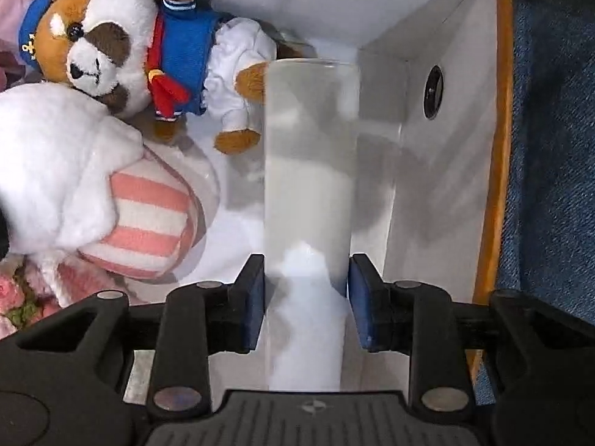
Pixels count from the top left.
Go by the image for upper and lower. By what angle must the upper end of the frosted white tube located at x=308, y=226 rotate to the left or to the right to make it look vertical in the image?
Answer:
turn it 1° left
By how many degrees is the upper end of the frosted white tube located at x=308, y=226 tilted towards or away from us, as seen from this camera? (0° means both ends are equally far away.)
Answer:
11° towards
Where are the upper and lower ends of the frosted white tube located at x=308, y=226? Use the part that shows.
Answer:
x=312, y=59 and x=304, y=391
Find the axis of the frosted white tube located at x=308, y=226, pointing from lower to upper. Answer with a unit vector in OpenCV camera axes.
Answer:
(0.02, -0.99, -0.17)
